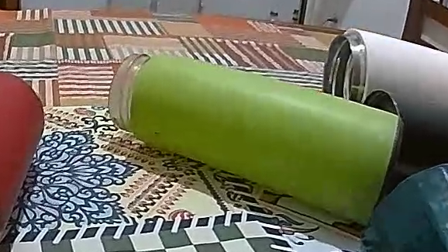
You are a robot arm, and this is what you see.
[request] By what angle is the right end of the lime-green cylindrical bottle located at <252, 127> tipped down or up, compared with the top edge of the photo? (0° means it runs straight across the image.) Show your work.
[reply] Ends: right <385, 180>; left <113, 81>
Result: 20° down
